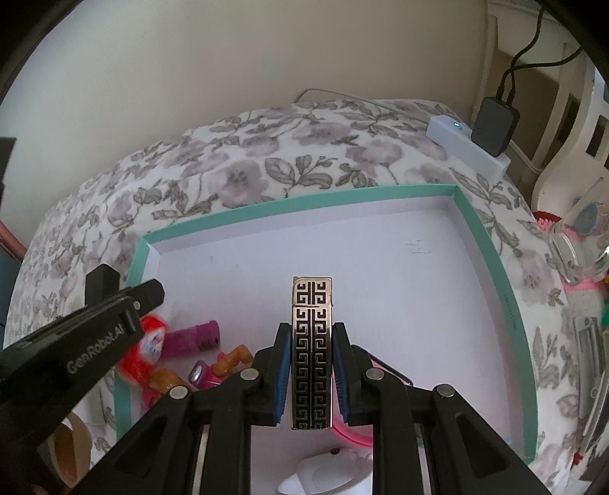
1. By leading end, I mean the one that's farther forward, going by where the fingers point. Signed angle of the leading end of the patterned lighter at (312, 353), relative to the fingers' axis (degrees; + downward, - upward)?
-55
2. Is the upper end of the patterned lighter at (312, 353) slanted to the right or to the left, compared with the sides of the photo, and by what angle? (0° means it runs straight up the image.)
0 degrees
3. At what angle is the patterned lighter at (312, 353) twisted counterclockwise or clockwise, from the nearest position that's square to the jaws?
0 degrees
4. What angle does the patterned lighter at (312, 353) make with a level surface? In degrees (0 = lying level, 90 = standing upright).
8 degrees
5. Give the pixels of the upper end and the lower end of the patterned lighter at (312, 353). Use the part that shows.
(312, 277) and (311, 429)
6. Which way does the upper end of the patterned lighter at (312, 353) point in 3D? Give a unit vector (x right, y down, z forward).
(0.01, -0.91, 0.42)
